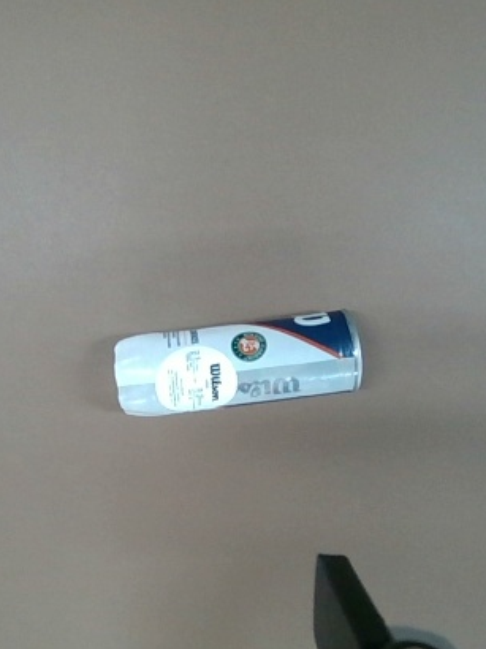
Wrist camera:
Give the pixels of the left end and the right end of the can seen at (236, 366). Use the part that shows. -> (115, 380) and (361, 350)
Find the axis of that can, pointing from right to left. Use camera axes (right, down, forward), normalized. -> (-0.98, 0.12, -0.13)
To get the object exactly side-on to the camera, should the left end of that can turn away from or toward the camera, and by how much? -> turn it away from the camera by 7 degrees
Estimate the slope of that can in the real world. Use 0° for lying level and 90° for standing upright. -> 2 degrees
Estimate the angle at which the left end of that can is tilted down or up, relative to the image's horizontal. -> down by 7 degrees
